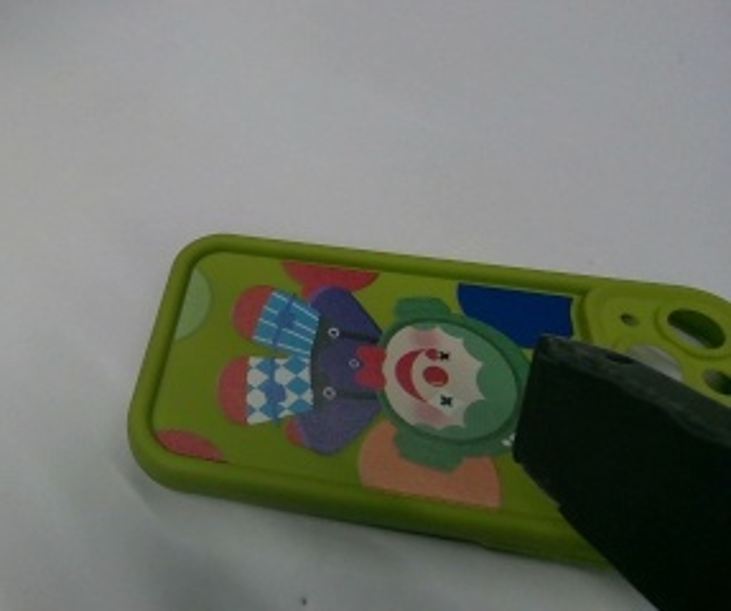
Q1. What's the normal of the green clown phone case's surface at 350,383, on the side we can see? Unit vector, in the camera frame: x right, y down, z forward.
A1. x=0.17, y=-0.58, z=-0.80

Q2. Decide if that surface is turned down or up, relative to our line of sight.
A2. up

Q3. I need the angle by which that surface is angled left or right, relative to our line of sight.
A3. right by 10 degrees

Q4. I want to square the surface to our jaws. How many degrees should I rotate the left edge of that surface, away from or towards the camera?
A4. turn it towards the camera by 5 degrees

